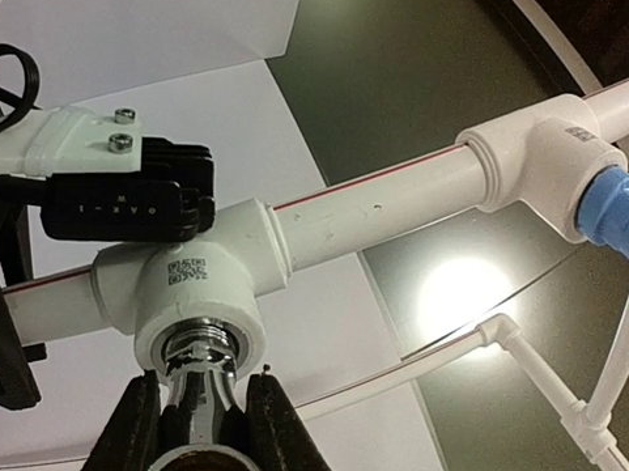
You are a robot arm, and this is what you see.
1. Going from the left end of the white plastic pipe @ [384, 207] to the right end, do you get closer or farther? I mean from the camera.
Farther.
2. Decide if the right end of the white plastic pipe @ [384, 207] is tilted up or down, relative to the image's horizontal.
Up.
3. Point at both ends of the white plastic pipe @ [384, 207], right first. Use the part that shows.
[482, 168] and [285, 242]
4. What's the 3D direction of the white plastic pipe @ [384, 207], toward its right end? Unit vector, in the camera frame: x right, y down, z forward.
(0.92, -0.32, 0.22)
